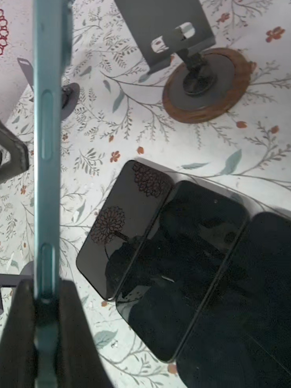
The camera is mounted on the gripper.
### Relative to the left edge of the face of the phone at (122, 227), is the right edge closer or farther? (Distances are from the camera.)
Closer.

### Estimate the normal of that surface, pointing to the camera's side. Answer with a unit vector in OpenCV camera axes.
(-0.50, -0.29, -0.82)

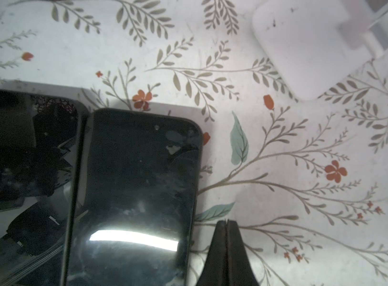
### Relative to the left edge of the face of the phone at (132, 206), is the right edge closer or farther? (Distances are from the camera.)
Closer.

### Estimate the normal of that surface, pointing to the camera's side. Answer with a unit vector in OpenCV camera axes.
(-0.19, 0.02, -0.98)

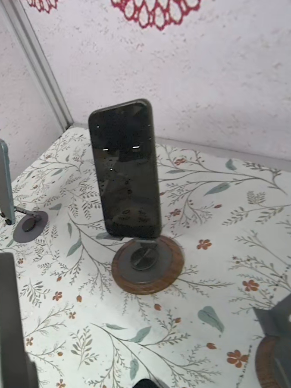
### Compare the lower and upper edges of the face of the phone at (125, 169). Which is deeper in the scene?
Lower.

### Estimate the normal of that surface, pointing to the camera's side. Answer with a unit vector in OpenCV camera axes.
(-0.36, 0.35, -0.86)

